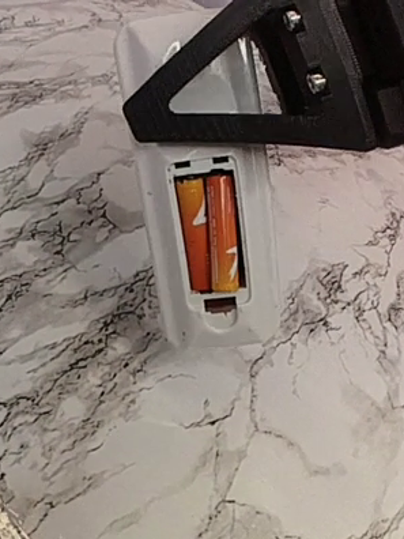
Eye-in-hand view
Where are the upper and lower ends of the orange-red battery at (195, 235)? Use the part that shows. (189, 178) and (201, 292)
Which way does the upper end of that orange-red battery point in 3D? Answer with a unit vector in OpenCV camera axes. [-0.10, -0.95, -0.29]
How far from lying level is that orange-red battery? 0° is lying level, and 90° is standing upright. 50 degrees
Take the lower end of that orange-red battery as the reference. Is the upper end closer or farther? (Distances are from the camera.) closer
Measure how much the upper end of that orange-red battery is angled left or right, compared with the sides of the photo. 6 degrees left
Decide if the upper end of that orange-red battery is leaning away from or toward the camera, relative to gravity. away from the camera
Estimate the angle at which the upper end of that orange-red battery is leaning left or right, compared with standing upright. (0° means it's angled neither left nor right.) 34 degrees left
